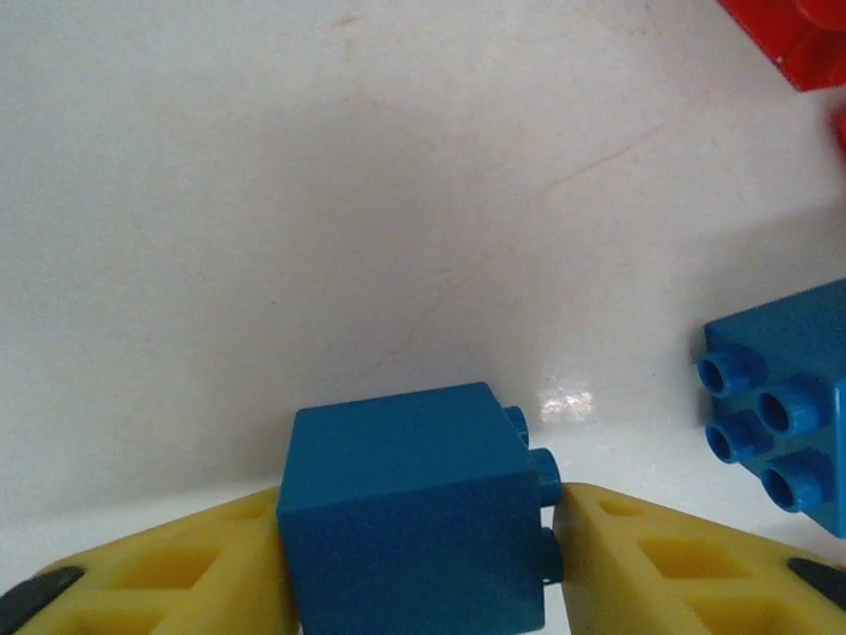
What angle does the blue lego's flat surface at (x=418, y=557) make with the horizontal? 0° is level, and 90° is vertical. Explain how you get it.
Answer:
Normal (right, down, forward): x=0.14, y=0.24, z=-0.96
Up: x=0.14, y=0.28, z=-0.95
Result: 3 degrees
